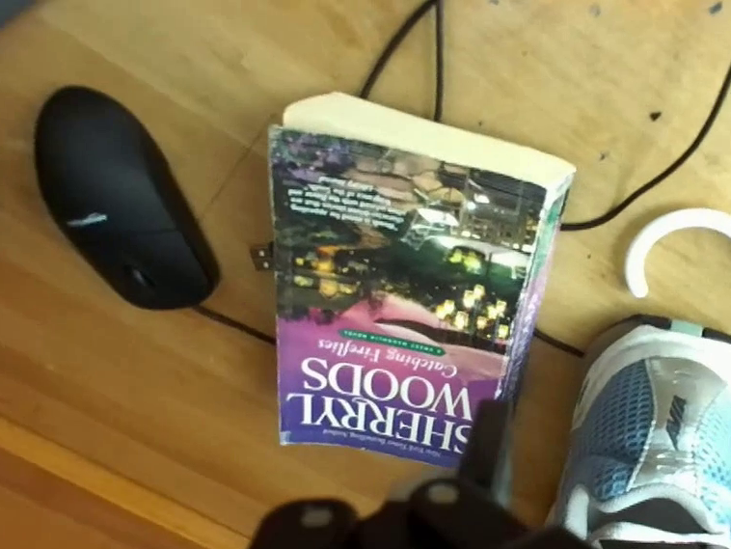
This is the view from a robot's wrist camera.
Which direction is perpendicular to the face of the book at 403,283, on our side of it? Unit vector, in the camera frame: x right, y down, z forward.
(-0.37, 0.45, -0.81)
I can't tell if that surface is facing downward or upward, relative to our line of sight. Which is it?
Downward.
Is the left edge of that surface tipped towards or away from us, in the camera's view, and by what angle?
Away from us by 22 deg.
